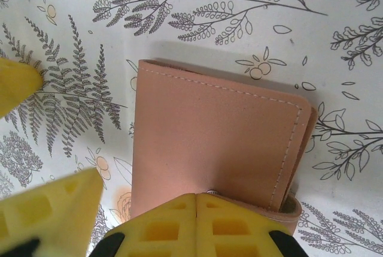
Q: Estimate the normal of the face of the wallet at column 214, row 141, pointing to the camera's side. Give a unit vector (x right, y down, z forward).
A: [-0.47, 0.25, -0.85]
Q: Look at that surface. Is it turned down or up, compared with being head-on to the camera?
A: down
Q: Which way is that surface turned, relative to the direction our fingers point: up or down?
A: up
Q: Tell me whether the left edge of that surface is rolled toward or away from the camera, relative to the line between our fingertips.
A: away from the camera
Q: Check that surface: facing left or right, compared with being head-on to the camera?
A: left
